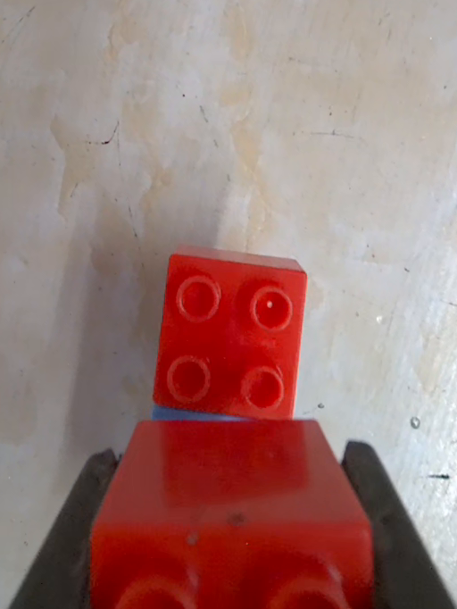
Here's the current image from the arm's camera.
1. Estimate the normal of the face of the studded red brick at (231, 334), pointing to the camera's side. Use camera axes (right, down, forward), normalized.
[0.00, 0.18, -0.98]
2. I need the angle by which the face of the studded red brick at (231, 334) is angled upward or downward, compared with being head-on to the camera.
13 degrees downward
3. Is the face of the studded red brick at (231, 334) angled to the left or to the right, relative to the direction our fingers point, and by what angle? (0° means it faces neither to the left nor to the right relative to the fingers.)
1 degree to the left
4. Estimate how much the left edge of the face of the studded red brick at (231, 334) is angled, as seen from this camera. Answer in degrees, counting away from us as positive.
-1
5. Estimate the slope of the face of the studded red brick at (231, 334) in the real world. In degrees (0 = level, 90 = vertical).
2 degrees
